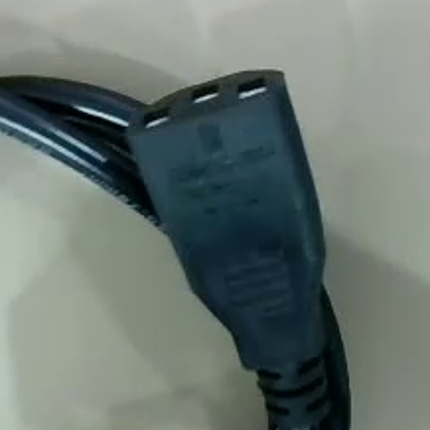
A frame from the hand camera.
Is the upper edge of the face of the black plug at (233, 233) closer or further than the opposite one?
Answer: Closer.
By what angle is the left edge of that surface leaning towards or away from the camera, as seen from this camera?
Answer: Away from the camera by 2 deg.
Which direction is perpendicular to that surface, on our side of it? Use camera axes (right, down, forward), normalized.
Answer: (-0.06, 0.47, -0.88)
